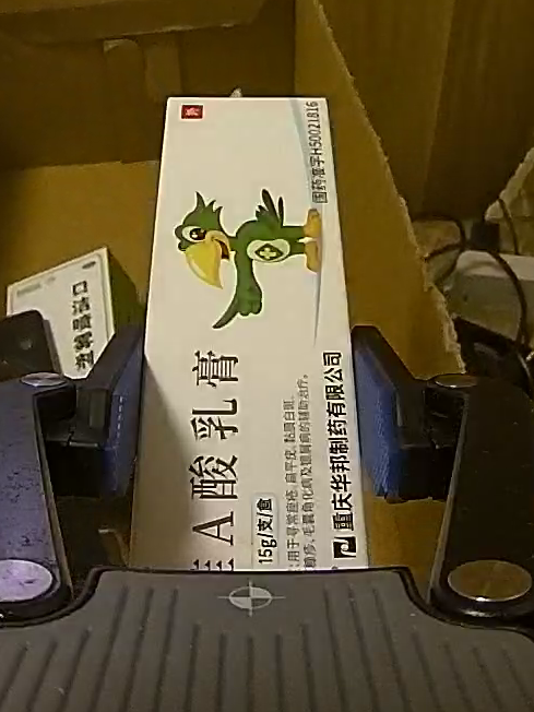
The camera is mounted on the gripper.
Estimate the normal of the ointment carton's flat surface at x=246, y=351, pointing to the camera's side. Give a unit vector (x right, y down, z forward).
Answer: [0.01, -0.48, -0.88]
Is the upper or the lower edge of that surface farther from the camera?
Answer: Upper.
